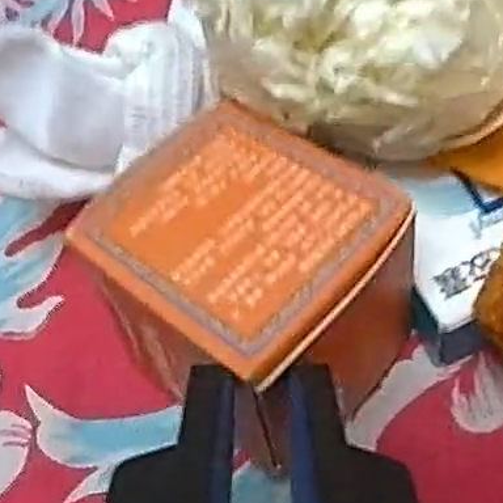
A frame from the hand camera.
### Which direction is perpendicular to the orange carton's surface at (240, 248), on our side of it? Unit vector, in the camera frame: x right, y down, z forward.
x=-0.17, y=-0.52, z=-0.83

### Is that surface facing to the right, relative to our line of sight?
No.

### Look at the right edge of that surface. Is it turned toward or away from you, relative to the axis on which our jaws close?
Toward me.

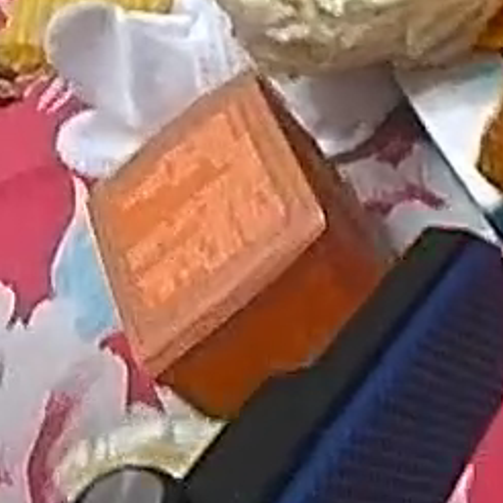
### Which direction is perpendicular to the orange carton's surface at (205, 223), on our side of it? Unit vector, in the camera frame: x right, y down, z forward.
x=-0.55, y=-0.53, z=-0.65

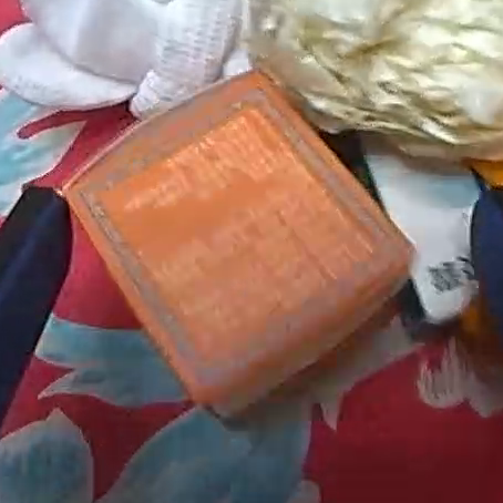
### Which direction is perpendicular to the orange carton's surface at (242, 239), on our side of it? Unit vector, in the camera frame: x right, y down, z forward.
x=-0.05, y=-0.31, z=-0.95

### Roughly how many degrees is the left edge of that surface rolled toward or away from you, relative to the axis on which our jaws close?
Away from me by 2 degrees.

